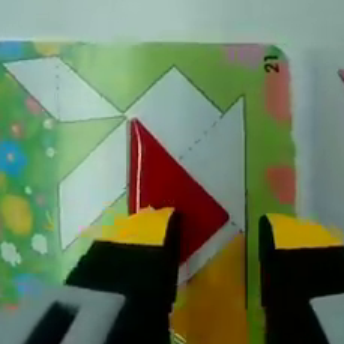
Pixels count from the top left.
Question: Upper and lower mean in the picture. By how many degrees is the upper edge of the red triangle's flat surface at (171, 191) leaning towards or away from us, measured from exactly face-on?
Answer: towards by 4 deg

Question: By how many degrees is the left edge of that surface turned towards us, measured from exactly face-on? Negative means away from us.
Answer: -4

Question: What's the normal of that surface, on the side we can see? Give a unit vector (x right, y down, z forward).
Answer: (-0.06, 0.00, -1.00)

